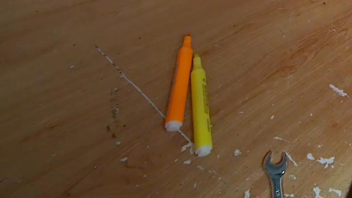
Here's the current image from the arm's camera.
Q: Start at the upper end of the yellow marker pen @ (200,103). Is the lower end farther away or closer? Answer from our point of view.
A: closer
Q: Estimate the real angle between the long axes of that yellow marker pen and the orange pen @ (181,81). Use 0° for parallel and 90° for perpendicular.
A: 9 deg
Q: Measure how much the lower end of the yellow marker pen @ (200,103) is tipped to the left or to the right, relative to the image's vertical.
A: 4 deg to the right
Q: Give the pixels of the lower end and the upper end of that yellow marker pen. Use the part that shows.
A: (204,156) and (196,54)
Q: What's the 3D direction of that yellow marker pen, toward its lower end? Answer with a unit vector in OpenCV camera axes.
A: x=0.09, y=0.86, z=-0.51
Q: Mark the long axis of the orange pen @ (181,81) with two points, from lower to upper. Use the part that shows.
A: (172,131) and (189,34)
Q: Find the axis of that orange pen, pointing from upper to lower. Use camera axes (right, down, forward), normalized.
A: x=-0.07, y=0.87, z=-0.49
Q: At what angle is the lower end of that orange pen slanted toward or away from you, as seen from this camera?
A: 32 deg toward me
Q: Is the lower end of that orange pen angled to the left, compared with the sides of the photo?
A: yes
